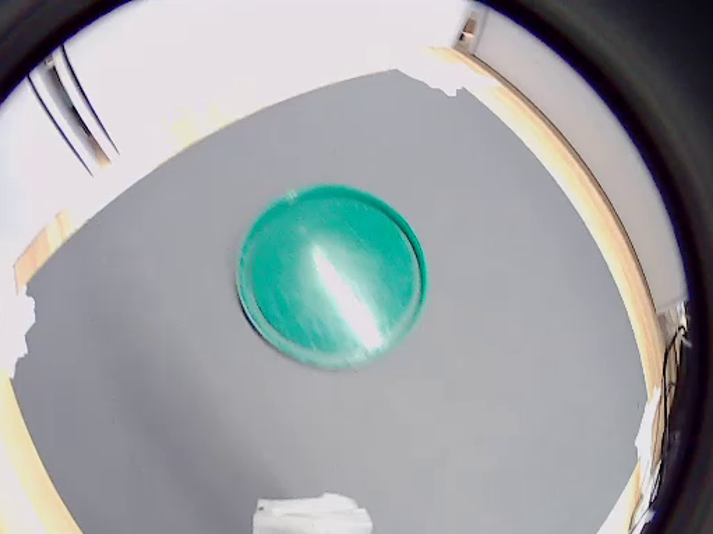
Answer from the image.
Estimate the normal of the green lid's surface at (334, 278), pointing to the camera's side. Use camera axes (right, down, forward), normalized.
[0.14, -0.34, -0.93]
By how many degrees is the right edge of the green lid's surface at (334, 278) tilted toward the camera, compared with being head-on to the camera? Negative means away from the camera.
-5
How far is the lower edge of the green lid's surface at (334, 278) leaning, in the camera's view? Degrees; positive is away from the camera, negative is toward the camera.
-18
